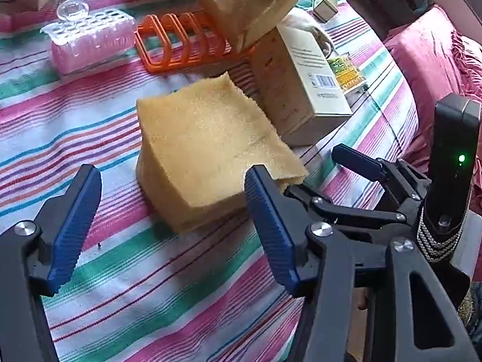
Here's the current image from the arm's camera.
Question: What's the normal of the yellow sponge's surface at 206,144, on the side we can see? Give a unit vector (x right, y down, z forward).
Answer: (0.44, -0.32, -0.84)

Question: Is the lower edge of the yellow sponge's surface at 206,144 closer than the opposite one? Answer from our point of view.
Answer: yep

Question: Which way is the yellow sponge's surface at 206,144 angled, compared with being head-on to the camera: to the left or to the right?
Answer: right

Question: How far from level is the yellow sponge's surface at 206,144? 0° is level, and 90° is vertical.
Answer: 4 degrees

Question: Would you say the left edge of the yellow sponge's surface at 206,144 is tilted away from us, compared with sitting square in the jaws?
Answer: nope

